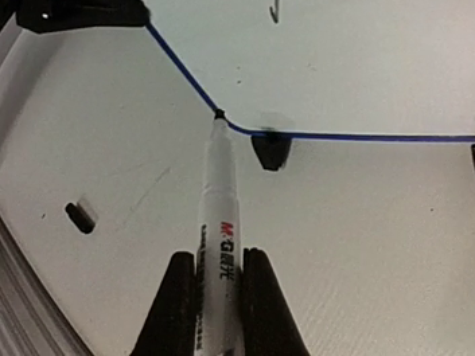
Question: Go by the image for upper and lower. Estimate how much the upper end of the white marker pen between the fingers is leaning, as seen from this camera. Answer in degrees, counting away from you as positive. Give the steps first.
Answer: Ends: upper (x=221, y=112); lower (x=217, y=355)
Axis, lower to upper (right, down, forward): (-0.02, -0.71, 0.71)
Result: 41

